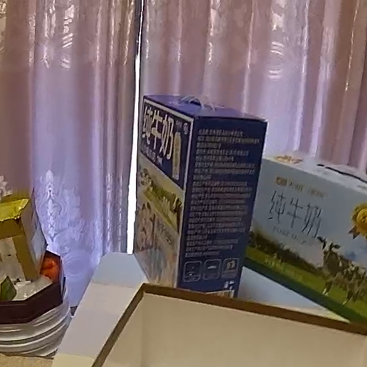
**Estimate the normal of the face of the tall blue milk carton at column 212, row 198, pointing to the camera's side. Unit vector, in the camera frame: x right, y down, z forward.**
[0.31, 0.30, -0.90]

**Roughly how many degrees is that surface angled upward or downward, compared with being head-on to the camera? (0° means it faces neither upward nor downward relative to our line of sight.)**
21° downward

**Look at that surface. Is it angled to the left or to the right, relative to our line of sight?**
to the right

